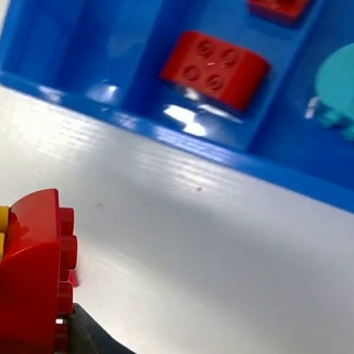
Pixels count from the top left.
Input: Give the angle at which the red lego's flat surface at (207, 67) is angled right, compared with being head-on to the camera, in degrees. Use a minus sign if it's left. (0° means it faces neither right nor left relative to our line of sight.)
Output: -7
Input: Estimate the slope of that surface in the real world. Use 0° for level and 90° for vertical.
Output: 2 degrees
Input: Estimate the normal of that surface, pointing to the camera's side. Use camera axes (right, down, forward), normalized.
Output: [-0.15, -0.06, -0.99]
